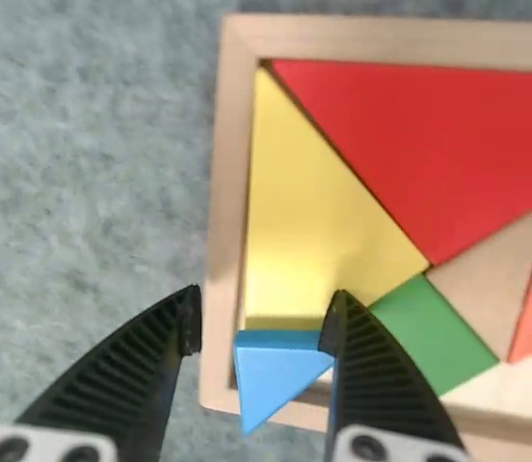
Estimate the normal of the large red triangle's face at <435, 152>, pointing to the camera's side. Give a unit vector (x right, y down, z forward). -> [-0.16, 0.30, -0.94]
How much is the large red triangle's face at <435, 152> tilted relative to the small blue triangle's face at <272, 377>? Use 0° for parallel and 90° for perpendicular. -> 3 degrees
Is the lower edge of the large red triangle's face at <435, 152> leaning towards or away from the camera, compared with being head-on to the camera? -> away from the camera
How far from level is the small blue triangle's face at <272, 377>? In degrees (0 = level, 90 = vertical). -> 3 degrees
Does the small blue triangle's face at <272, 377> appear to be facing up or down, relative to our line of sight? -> down
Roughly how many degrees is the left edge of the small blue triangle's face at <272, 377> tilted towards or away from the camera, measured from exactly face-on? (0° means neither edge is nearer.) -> 7 degrees away from the camera
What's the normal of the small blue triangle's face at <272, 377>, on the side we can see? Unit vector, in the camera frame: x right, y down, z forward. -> [-0.10, 0.31, -0.95]
